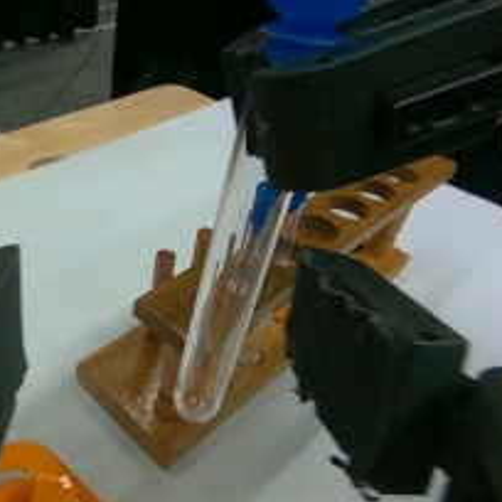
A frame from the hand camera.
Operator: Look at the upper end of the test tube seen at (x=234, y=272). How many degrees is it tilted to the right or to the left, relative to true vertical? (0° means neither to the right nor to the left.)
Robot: left by 4°
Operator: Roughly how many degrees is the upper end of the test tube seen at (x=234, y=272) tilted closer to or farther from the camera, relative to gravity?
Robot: farther by 9°
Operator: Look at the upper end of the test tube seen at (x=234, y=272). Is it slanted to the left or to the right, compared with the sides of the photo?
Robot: right
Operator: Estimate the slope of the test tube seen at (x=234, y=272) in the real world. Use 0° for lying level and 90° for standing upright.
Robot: 81°
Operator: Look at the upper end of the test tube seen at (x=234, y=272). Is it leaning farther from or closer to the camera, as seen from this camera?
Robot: closer
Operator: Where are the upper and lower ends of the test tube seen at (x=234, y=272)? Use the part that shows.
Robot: (x=267, y=117) and (x=200, y=423)
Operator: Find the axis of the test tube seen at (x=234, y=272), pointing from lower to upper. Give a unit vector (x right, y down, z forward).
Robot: x=0.19, y=-0.87, z=-0.46
